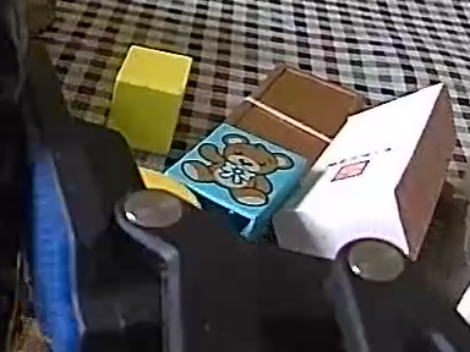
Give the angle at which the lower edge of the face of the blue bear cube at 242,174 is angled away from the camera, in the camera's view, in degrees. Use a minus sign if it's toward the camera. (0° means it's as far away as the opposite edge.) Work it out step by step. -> Normal (right, down, forward): [0.24, -0.79, -0.57]
Result: -55
